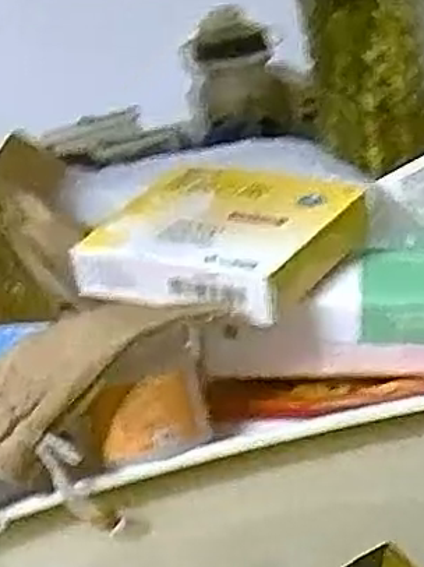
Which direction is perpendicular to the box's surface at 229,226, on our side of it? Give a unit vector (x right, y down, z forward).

[-0.15, -0.84, -0.52]

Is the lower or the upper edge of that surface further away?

Upper

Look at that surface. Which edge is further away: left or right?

Left

